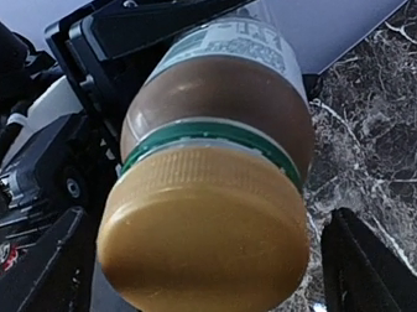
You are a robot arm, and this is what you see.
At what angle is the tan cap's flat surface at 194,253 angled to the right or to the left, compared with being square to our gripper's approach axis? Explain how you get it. Normal (right, down, forward): x=-0.11, y=0.46, z=-0.88
Fingers: x=0.00, y=-0.70, z=0.71
Result: To the left by 6 deg
